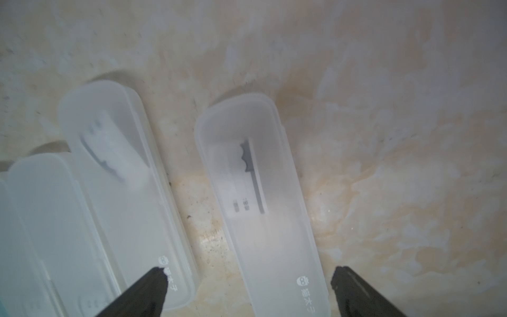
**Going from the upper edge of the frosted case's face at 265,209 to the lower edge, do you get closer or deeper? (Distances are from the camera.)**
deeper

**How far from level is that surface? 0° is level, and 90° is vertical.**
0°

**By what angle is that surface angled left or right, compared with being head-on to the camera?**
left by 1°

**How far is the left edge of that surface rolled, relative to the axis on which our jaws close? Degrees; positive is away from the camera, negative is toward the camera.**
5

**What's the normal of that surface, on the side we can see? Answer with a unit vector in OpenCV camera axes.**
[-0.08, 0.15, -0.99]

